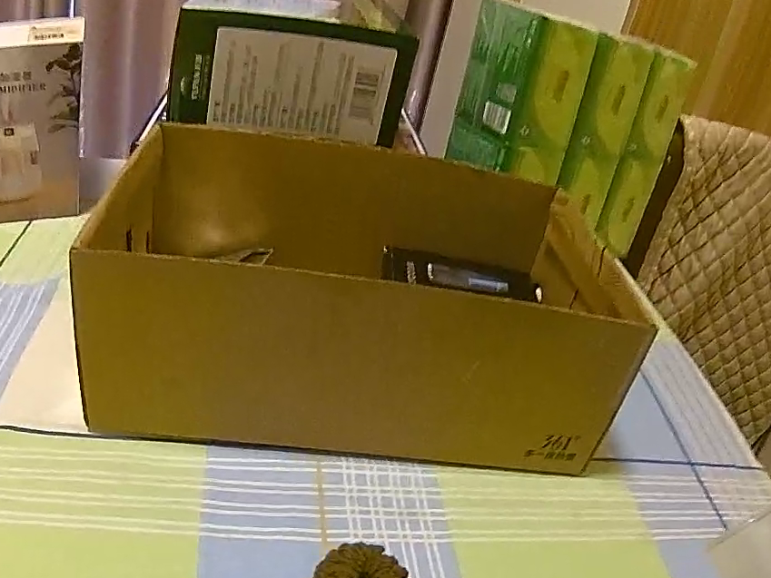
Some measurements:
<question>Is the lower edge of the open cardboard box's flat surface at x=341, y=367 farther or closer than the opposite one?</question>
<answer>farther</answer>
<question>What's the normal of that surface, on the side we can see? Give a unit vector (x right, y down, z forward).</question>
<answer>x=0.07, y=0.53, z=-0.85</answer>
